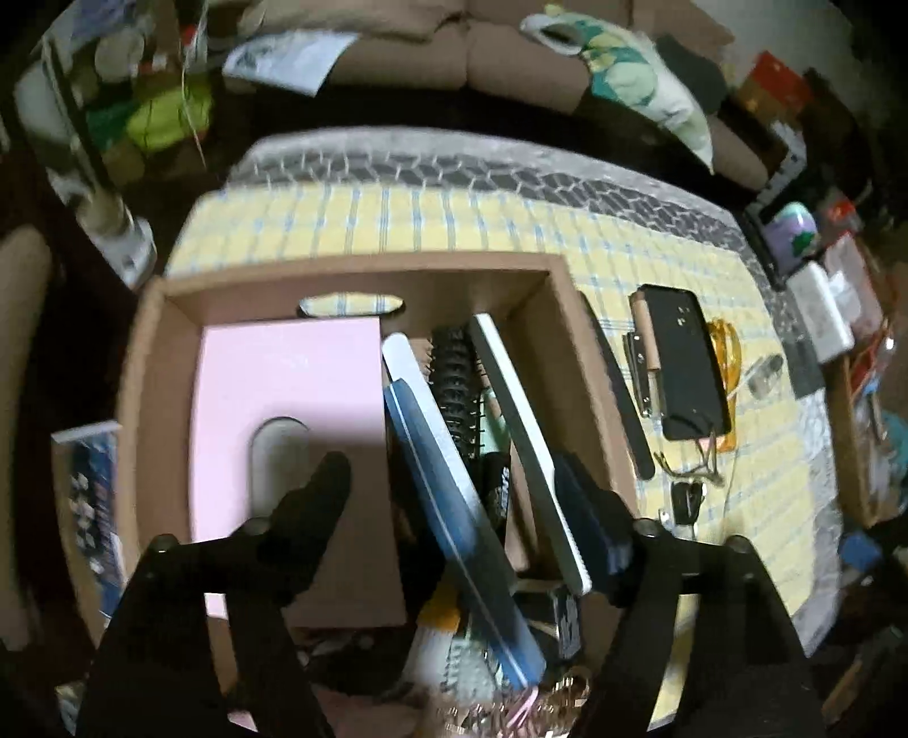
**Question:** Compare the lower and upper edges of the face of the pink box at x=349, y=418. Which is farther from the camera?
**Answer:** the upper edge

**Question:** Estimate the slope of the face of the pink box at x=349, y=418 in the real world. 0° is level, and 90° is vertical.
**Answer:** 0°

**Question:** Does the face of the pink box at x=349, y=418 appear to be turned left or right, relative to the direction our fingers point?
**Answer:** right

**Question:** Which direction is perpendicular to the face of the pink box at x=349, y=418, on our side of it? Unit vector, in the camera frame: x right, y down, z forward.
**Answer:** (0.17, -0.37, -0.91)

